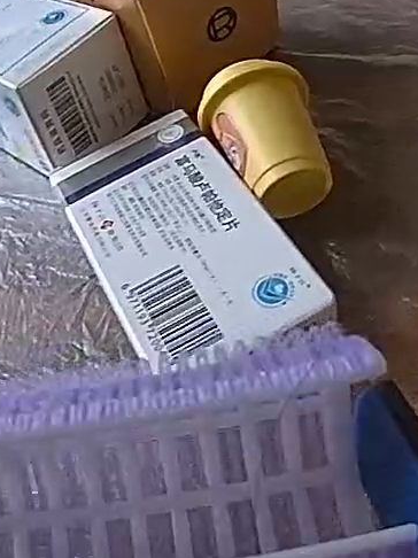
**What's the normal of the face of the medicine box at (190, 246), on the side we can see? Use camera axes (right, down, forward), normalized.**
[-0.21, -0.59, -0.78]

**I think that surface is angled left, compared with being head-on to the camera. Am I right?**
yes

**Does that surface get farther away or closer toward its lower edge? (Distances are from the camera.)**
closer

